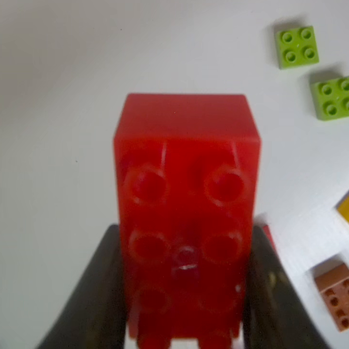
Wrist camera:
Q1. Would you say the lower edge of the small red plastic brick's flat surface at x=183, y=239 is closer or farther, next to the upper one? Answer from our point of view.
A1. Farther.

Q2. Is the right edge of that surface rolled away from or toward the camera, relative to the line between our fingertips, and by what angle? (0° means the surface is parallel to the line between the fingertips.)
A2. 0 degrees.

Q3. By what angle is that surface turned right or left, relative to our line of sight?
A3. 1 degree left.

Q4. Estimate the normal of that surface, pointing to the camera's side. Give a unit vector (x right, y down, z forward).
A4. (-0.03, 0.57, -0.82)

